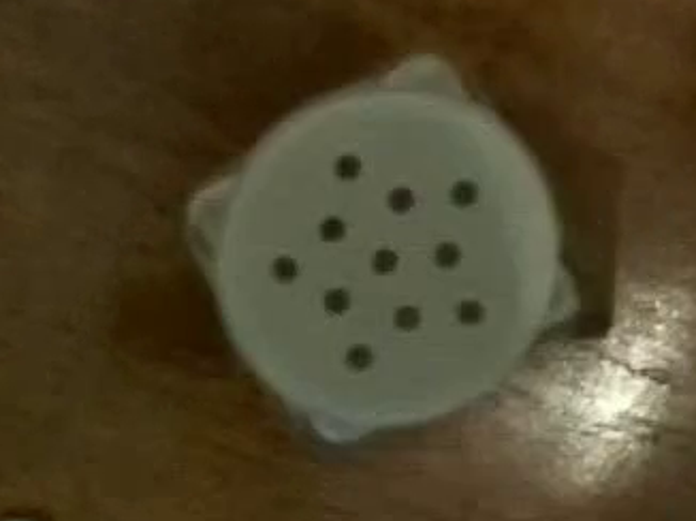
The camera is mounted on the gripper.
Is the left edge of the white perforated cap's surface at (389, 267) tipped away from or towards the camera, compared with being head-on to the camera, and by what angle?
away from the camera by 3 deg

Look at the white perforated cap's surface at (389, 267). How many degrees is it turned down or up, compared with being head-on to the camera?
down by 5 deg

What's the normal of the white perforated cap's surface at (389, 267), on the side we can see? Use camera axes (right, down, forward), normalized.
(-0.07, 0.08, -0.99)

